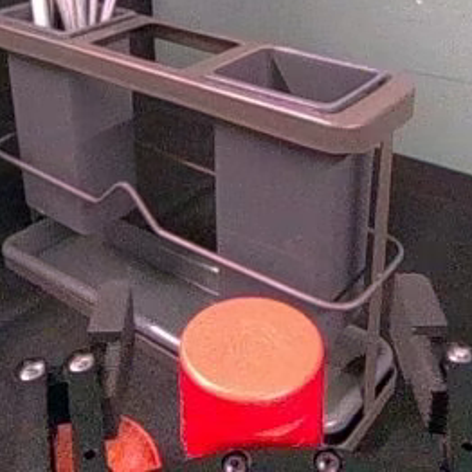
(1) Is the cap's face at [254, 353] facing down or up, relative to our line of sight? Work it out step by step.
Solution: Normal (right, down, forward): (-0.05, -0.80, -0.60)
Result: up
